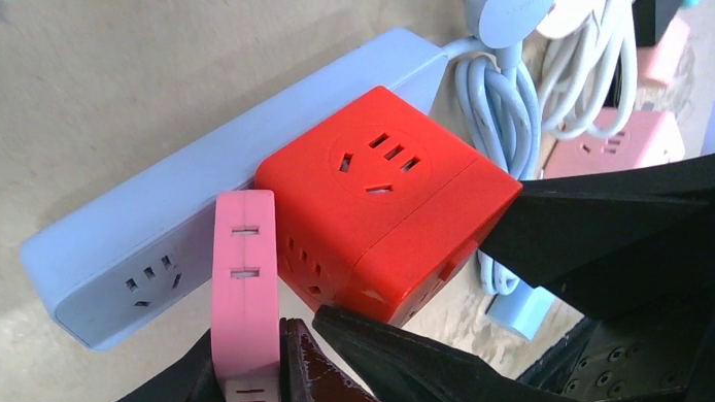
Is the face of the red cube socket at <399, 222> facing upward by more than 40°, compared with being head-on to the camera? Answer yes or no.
No.
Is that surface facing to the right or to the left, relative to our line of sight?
Right.
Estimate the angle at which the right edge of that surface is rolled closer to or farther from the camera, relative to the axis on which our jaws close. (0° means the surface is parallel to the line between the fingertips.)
1° closer.
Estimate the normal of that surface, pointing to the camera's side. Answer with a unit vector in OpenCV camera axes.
x=0.14, y=-0.54, z=-0.83
